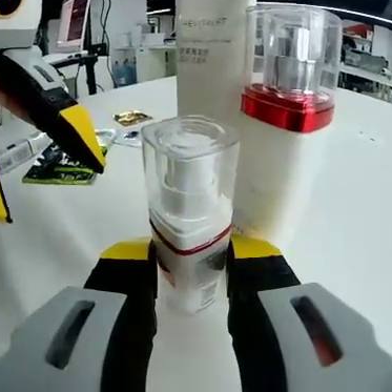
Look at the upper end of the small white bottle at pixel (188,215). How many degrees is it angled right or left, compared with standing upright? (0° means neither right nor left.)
2 degrees left
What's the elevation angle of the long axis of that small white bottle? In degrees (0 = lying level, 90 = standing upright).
85 degrees
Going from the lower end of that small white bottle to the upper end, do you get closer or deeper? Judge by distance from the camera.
closer
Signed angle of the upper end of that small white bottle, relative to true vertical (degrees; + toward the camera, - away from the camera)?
-5
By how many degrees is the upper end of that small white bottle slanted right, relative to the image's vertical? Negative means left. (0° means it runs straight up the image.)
-4
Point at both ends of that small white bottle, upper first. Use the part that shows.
(182,116) and (195,313)
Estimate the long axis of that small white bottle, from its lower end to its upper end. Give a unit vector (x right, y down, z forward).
(-0.03, -0.82, -0.58)
